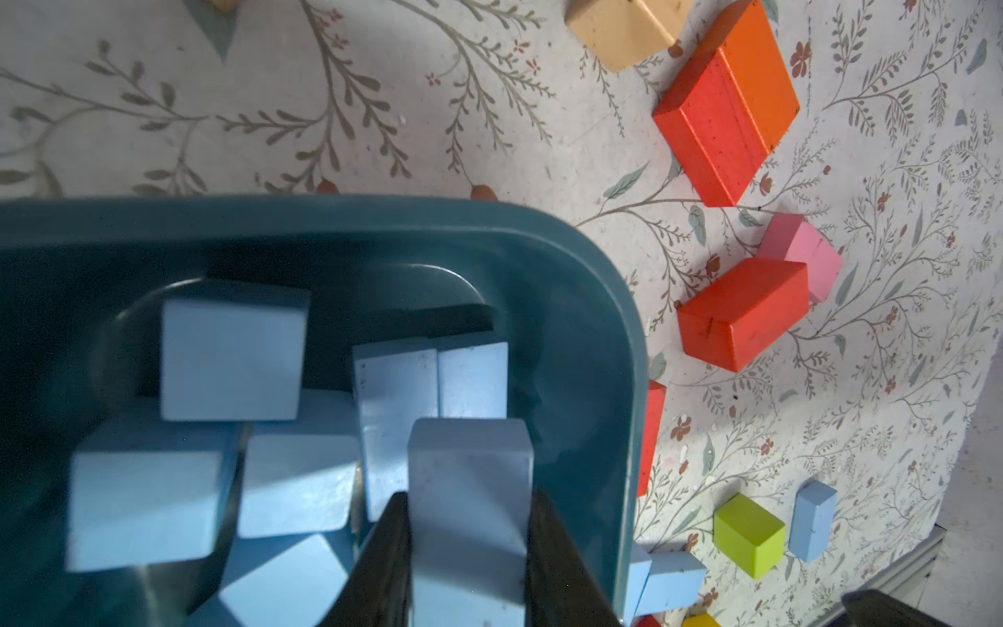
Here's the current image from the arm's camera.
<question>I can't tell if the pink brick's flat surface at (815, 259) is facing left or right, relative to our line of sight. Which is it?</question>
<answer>right</answer>
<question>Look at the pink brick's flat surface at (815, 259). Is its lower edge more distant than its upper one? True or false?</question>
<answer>true</answer>
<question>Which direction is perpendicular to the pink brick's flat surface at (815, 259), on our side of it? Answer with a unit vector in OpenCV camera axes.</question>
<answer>x=0.42, y=0.18, z=-0.89</answer>
